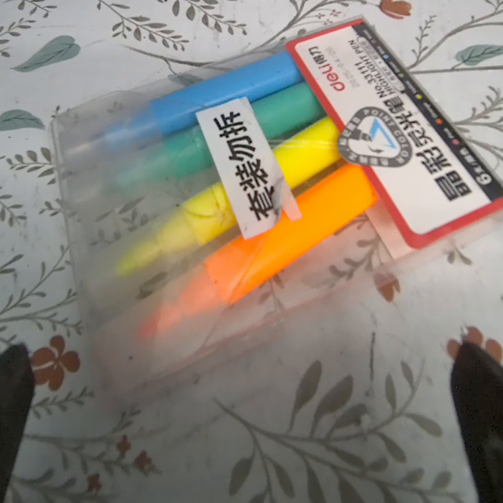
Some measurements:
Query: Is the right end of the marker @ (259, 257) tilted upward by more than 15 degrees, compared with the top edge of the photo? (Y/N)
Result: Y
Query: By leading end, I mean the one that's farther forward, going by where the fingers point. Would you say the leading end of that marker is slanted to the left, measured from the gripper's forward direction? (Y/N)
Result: N
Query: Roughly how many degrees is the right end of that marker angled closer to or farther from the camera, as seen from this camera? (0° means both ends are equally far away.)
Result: Farther from the camera by 9 degrees.
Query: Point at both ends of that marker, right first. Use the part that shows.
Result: (371, 183) and (139, 336)
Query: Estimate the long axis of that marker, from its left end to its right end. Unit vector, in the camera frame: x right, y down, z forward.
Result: (0.85, -0.50, 0.13)
